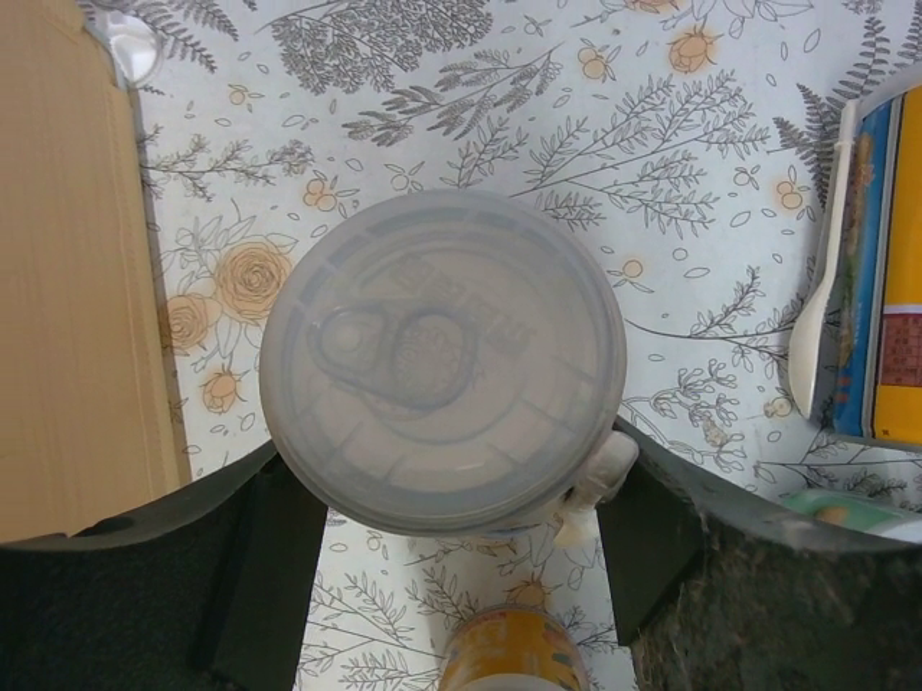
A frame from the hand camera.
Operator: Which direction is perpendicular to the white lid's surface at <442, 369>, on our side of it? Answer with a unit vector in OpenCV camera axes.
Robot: (-0.03, -0.16, -0.99)
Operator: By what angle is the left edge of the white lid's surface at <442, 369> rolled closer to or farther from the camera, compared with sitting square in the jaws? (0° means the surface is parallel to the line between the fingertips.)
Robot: farther by 1 degree
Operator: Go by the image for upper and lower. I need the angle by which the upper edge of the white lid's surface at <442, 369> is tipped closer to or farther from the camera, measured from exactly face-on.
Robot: farther by 7 degrees
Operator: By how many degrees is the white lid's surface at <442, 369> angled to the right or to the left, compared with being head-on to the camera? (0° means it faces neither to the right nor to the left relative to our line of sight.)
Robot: left by 4 degrees
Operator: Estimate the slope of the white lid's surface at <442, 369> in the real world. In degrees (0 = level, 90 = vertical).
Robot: 6 degrees
